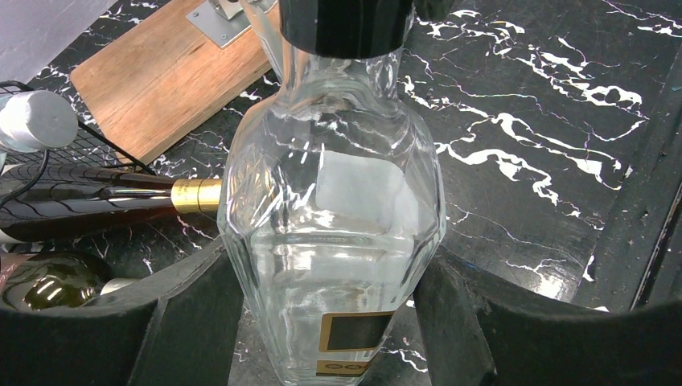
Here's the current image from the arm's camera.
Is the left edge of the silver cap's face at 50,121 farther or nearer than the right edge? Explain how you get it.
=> Normal (right, down, forward): [0.97, -0.04, -0.23]
Result: nearer
